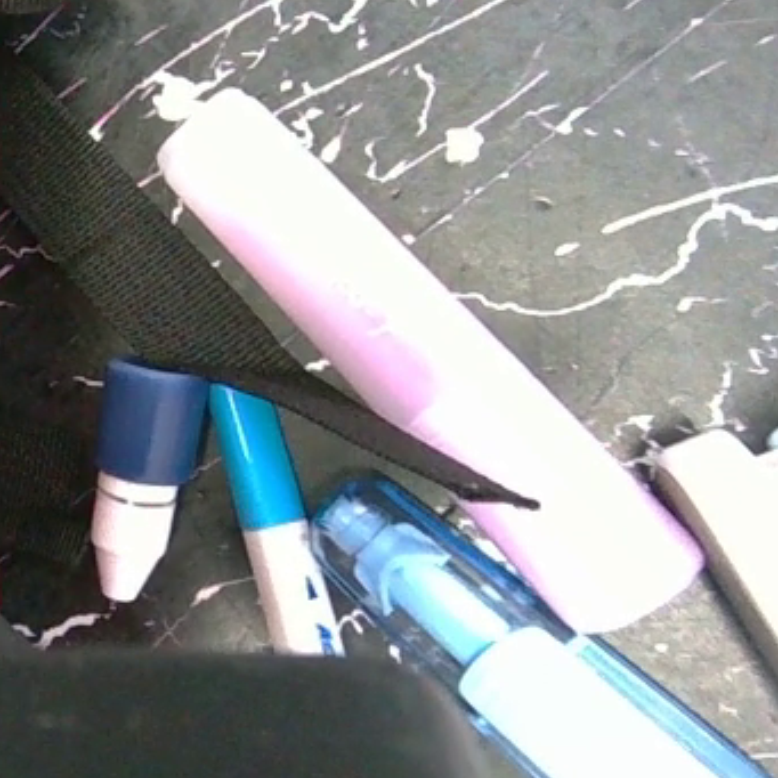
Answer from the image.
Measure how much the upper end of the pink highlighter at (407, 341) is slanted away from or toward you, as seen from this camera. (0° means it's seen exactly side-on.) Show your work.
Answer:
Ends: upper (191, 116); lower (660, 605)
Axis, lower to upper (right, down, forward): (-0.64, -0.76, 0.10)
Result: 7° away from me
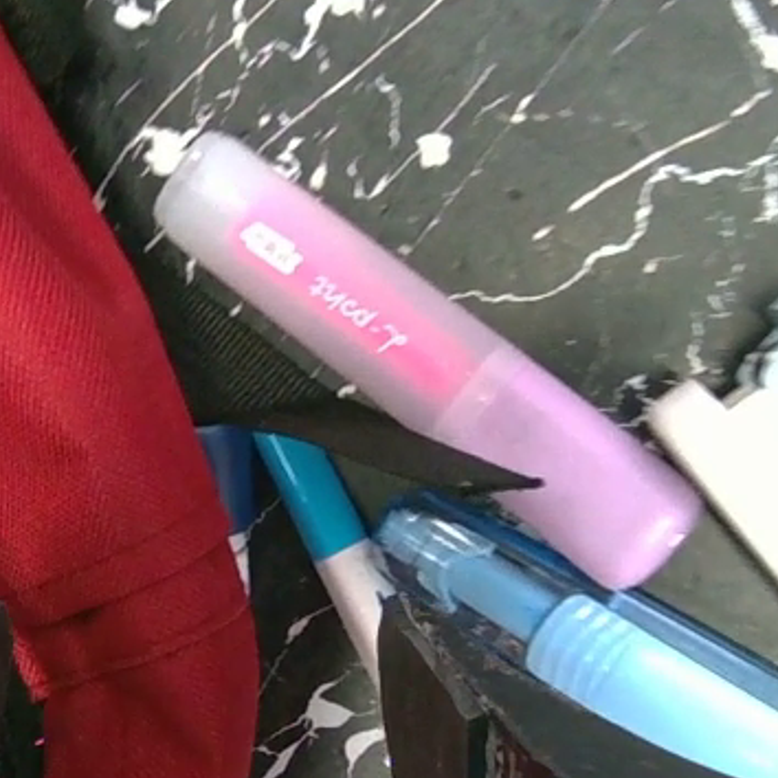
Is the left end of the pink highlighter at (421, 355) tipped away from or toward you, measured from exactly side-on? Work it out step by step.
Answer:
Ends: left (175, 168); right (674, 551)
Axis, right to left (right, down, forward): (-0.77, -0.61, 0.19)
Result: away from me
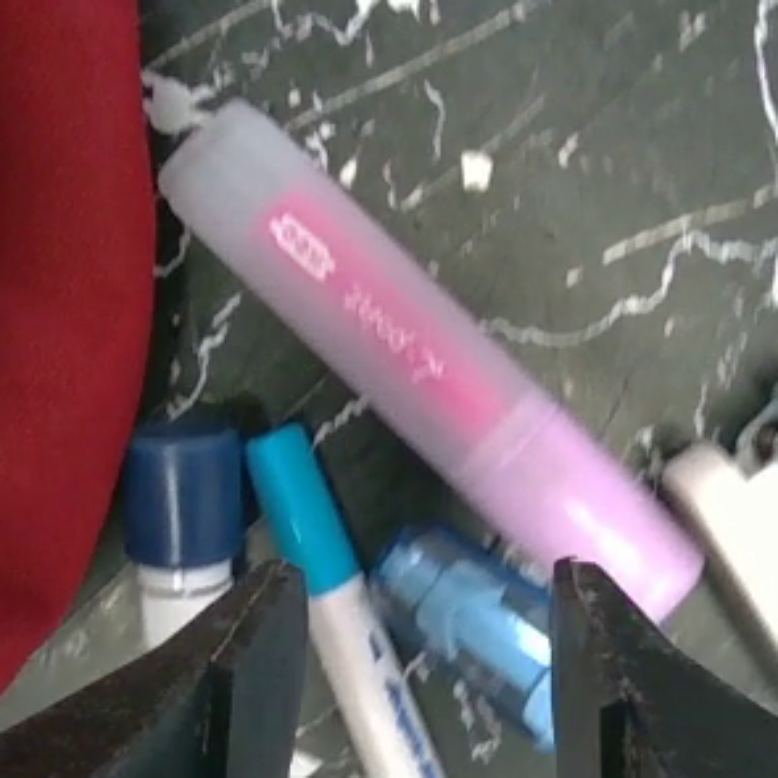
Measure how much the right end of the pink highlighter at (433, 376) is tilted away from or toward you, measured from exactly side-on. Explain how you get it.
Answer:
Ends: right (675, 608); left (180, 133)
Axis, left to right (right, down, forward): (0.72, 0.69, -0.04)
Result: 1° toward me
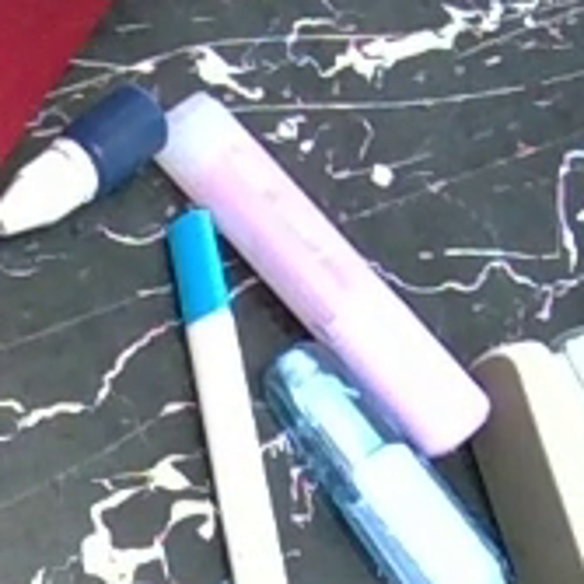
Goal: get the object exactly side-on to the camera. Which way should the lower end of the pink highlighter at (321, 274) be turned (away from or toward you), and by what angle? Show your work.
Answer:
Ends: lower (469, 439); upper (172, 110)
Axis, upper to lower (right, down, forward): (0.66, 0.74, -0.13)
Result: turn it 7° away from me
